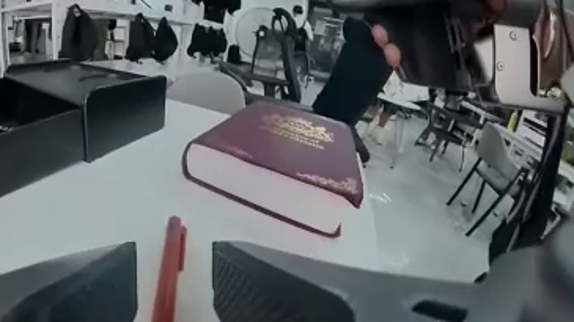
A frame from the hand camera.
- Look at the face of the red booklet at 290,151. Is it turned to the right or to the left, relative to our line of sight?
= Right.
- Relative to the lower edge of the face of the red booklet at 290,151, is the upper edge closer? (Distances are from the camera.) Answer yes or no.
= No.
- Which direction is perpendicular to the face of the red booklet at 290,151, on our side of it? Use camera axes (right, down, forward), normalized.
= [0.27, -0.86, -0.42]
